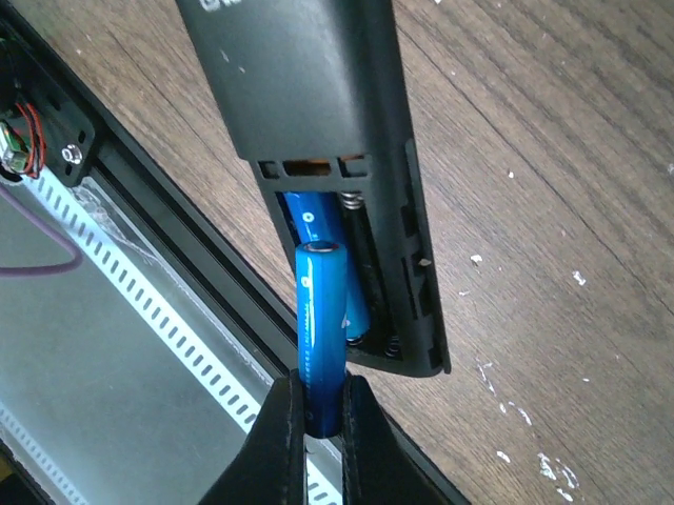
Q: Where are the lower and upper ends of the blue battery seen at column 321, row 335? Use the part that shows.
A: column 323, row 438 and column 320, row 241
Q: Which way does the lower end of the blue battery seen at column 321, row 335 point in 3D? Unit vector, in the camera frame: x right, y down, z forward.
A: (0.00, 0.96, 0.28)
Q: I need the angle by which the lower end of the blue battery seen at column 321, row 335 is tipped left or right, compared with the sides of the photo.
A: Right by 1 degree
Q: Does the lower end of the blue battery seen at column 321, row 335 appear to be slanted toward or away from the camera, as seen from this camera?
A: Away
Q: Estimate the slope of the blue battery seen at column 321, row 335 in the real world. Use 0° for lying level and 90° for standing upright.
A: 3 degrees
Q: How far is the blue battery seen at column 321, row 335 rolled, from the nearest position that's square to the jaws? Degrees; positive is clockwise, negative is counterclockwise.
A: 0
